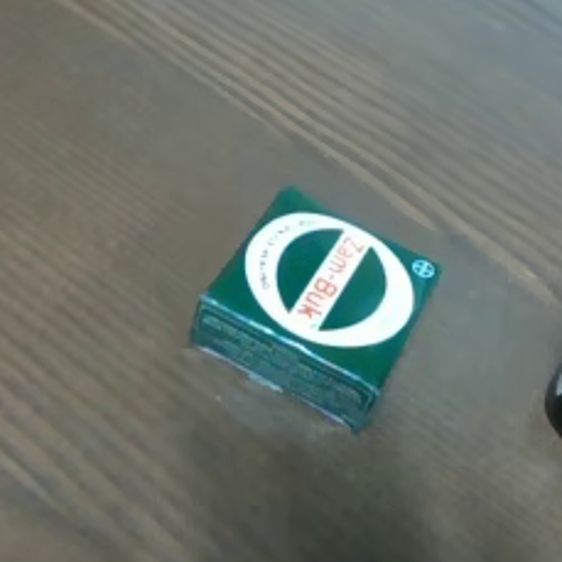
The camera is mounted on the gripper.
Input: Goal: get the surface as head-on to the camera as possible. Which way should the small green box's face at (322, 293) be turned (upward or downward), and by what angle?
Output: turn it 41° downward
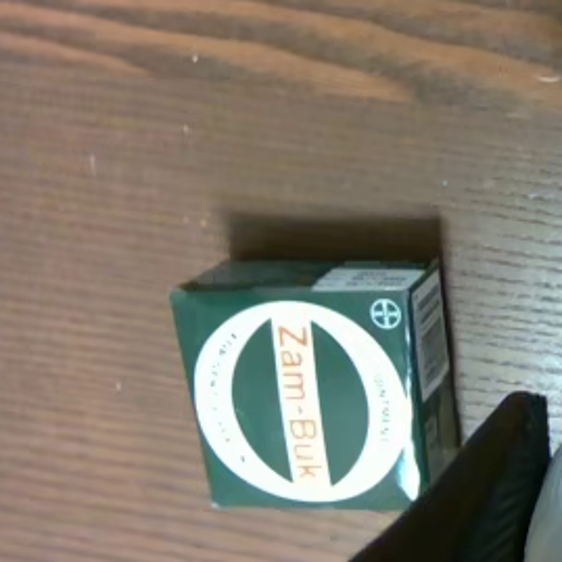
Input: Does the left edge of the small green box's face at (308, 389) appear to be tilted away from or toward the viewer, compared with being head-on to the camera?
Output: away from the viewer
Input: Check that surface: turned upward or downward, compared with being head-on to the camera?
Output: downward
